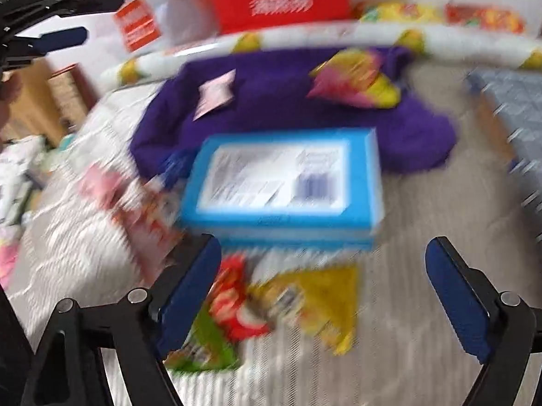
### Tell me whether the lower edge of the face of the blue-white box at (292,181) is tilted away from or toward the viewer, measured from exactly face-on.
toward the viewer

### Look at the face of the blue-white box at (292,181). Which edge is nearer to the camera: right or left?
the right edge

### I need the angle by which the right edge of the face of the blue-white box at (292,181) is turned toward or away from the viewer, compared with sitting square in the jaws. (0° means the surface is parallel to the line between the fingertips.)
toward the viewer by 5°

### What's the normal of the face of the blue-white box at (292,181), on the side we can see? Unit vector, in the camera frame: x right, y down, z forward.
x=-0.23, y=-0.48, z=-0.85

